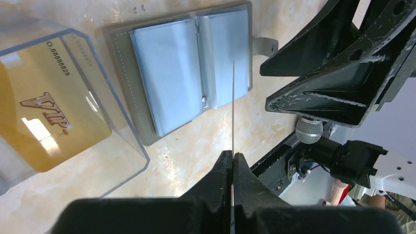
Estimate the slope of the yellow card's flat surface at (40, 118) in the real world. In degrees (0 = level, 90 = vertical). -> 1°
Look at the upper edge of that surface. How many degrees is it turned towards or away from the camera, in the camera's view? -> Towards by 19°
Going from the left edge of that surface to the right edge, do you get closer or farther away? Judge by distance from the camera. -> Farther away
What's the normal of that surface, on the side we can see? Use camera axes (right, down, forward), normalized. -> (0.65, 0.33, -0.69)
